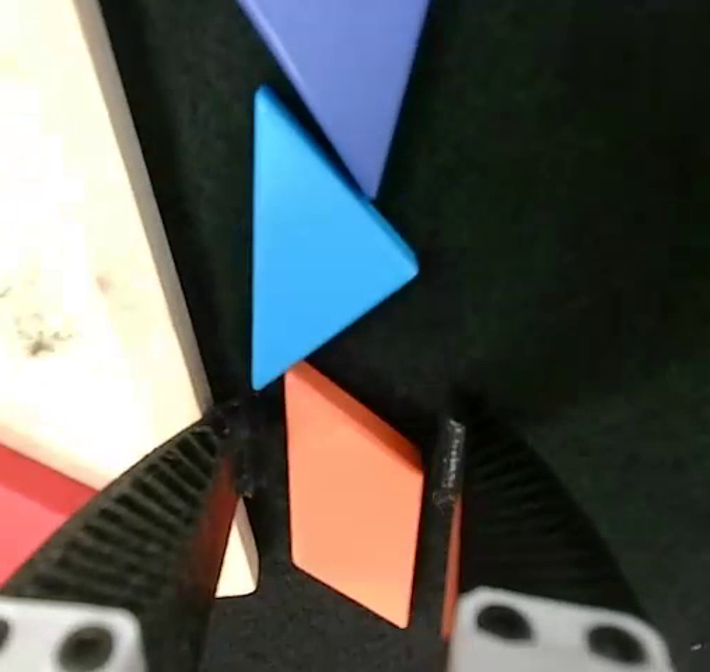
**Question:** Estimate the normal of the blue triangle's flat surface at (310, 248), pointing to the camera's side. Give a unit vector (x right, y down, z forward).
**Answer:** (-0.02, 0.54, -0.84)

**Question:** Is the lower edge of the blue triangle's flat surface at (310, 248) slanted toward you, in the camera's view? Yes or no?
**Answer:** no

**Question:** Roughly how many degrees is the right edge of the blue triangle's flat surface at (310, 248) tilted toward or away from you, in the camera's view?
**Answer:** 5 degrees toward

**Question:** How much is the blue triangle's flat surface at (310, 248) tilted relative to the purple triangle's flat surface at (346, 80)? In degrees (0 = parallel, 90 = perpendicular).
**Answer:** 5 degrees

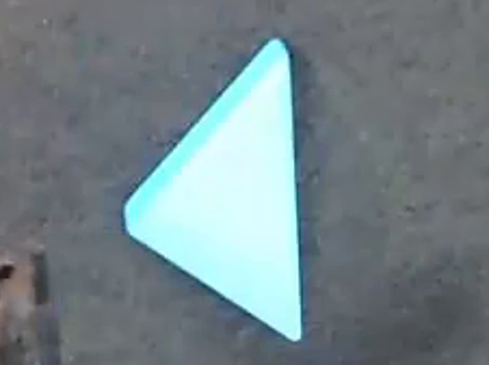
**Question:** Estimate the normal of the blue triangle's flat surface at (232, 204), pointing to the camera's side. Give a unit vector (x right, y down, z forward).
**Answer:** (0.08, 0.48, -0.87)

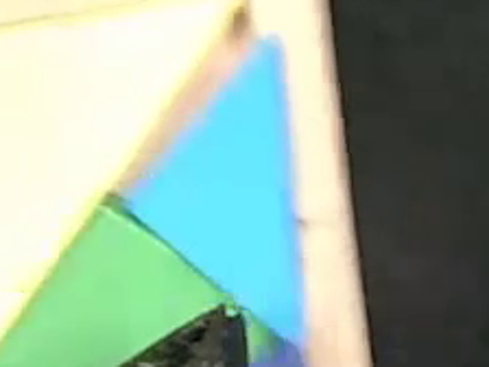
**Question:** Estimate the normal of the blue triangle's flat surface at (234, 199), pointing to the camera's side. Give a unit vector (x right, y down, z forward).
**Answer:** (0.17, 0.27, -0.95)

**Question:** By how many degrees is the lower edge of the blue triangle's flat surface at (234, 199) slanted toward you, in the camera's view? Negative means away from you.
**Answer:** -17

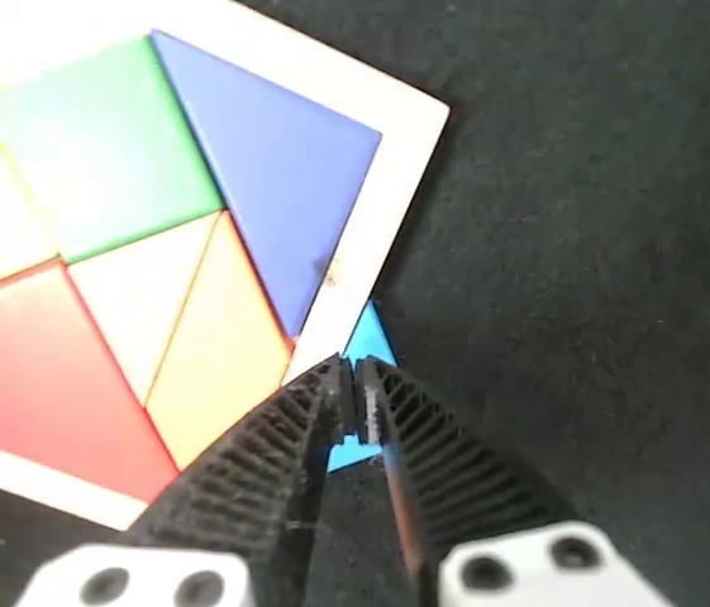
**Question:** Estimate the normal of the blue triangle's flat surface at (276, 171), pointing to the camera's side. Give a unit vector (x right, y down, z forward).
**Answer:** (-0.03, 0.25, -0.97)

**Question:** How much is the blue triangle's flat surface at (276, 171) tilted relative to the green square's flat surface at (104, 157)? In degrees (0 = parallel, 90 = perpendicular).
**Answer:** 2 degrees

